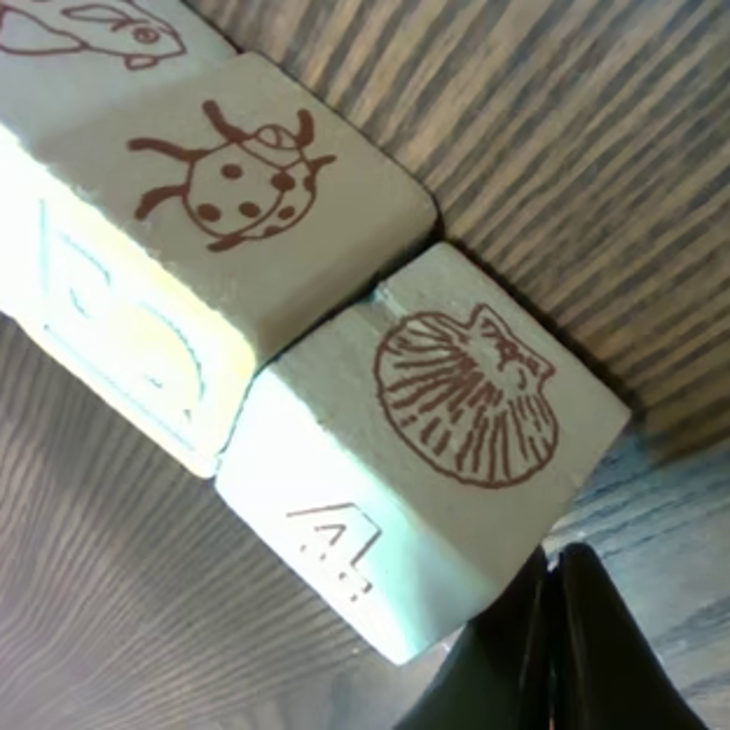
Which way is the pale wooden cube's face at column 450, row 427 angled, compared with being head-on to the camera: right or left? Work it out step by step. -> Normal (right, down, forward): x=0.24, y=-0.44, z=-0.87
Result: Right.
